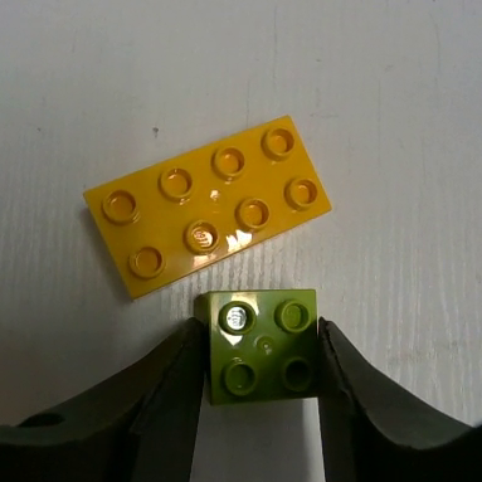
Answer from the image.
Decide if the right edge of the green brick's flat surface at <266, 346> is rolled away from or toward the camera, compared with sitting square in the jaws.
Away from the camera
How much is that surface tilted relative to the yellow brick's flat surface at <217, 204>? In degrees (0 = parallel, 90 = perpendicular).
3°
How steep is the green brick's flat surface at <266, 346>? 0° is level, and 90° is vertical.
3°
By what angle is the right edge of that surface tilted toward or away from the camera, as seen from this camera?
17° away from the camera
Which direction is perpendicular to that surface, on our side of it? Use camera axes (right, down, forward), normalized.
[0.24, -0.12, -0.96]
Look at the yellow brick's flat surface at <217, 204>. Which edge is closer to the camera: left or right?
The left edge
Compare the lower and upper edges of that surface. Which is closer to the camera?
The lower edge
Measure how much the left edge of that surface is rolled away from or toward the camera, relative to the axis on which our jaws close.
16° toward the camera
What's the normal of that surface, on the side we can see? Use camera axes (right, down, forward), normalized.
[0.19, -0.15, -0.97]
